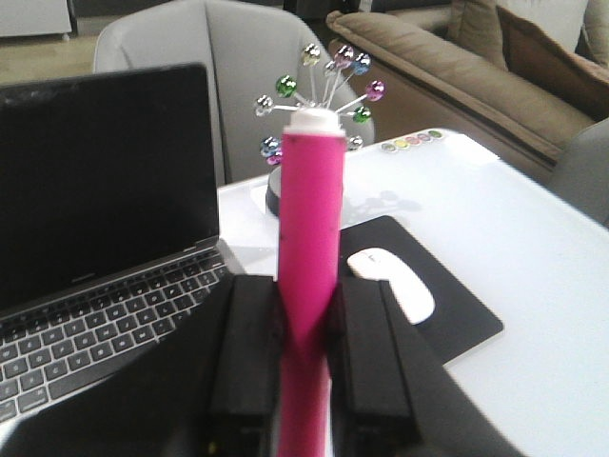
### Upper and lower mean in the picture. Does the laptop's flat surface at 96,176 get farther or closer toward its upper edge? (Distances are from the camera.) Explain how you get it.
Normal (right, down, forward): [0.56, 0.48, -0.68]
Result: Closer

